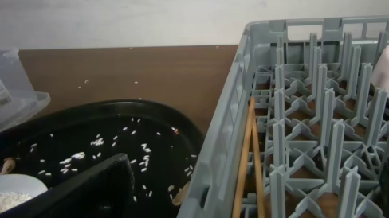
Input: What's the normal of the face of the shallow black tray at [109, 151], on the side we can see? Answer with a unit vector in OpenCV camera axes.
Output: [-0.20, -0.79, -0.58]
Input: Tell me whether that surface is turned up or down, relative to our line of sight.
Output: Up
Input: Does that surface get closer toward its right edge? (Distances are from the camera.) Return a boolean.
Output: True
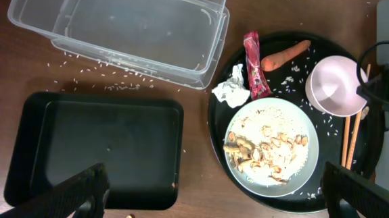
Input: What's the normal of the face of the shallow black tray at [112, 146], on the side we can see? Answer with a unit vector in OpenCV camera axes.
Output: [0.01, -0.11, -0.99]
